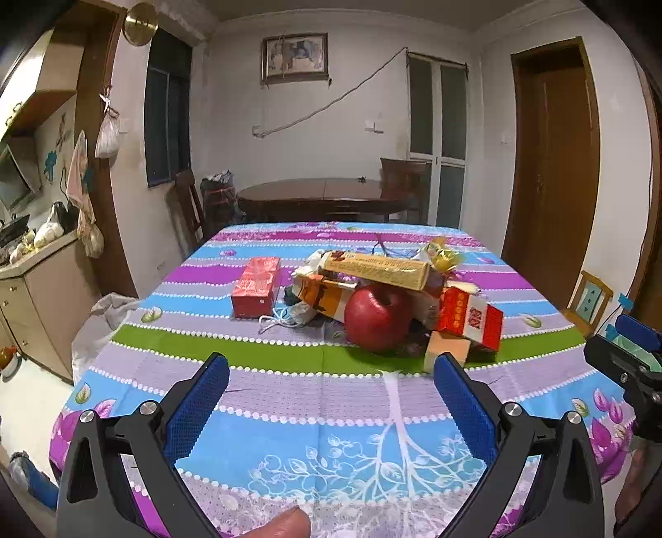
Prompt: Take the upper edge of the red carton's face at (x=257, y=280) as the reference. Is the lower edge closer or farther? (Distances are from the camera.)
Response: Closer

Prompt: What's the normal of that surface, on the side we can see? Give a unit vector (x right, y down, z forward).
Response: (0.00, -0.89, -0.45)

